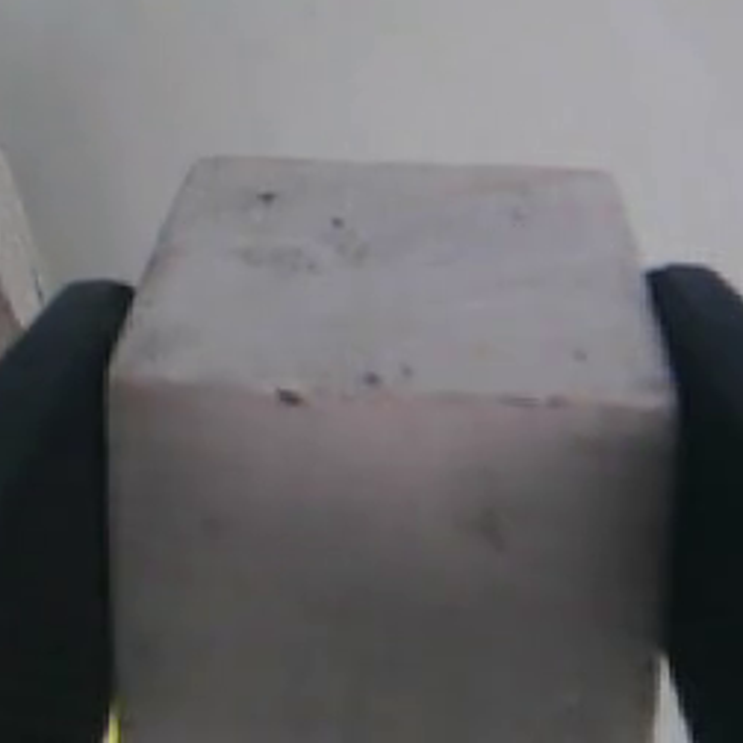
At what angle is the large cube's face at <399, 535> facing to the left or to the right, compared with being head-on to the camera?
2 degrees left
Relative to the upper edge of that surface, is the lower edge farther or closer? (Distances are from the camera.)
farther
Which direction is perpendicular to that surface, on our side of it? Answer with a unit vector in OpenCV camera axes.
[-0.05, 0.45, -0.89]
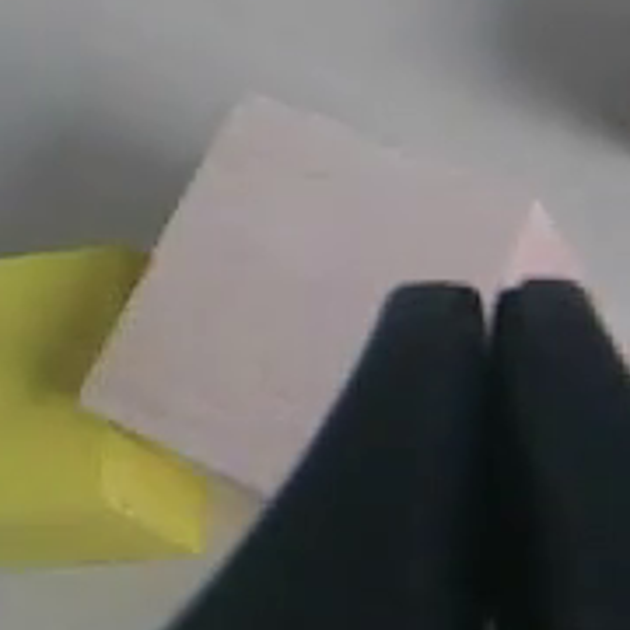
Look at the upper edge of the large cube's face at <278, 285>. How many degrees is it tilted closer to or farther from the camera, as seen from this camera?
19 degrees farther
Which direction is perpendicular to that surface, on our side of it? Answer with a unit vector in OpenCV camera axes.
[-0.33, -0.30, -0.90]
